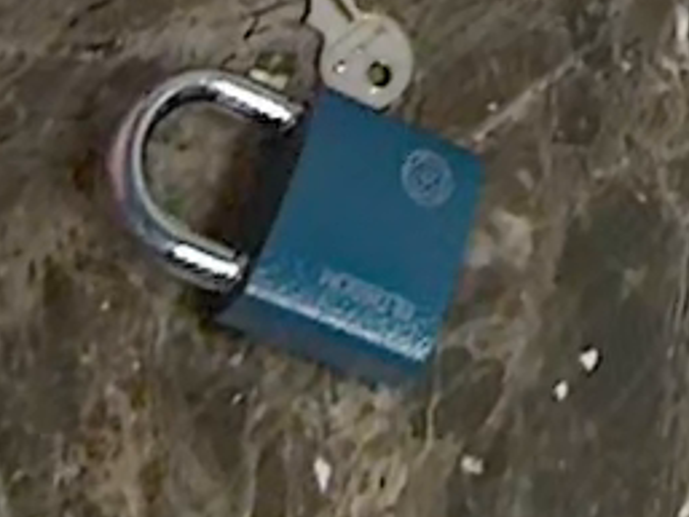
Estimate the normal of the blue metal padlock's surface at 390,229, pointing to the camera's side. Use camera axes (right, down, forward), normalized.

x=0.45, y=-0.33, z=-0.83

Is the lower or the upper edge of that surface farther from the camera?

upper

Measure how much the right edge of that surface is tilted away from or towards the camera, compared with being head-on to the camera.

30° away

